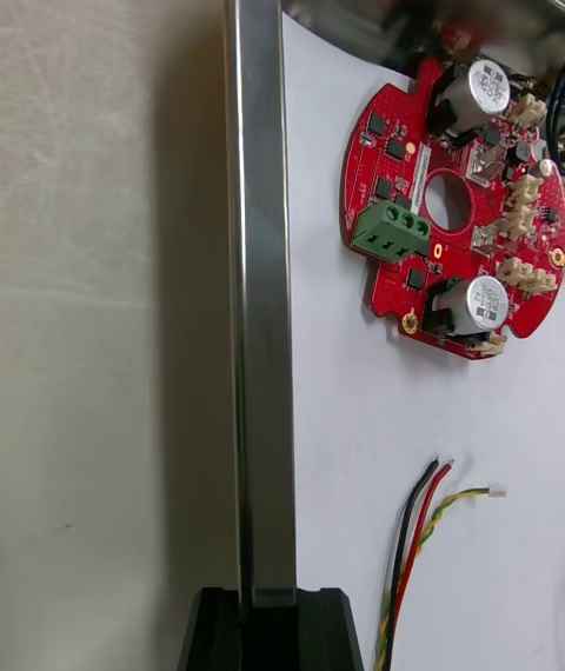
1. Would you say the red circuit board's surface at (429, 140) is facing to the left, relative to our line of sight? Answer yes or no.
No.
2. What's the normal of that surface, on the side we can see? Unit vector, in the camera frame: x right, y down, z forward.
(0.32, -0.04, -0.95)
